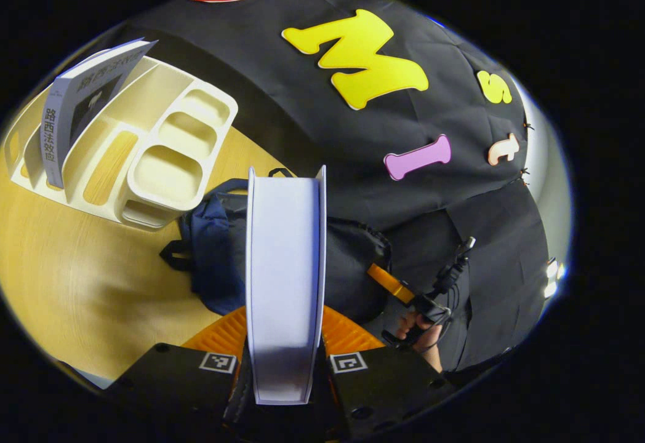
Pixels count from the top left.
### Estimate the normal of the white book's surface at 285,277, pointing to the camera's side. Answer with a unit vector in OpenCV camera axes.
(0.22, -0.13, -0.97)

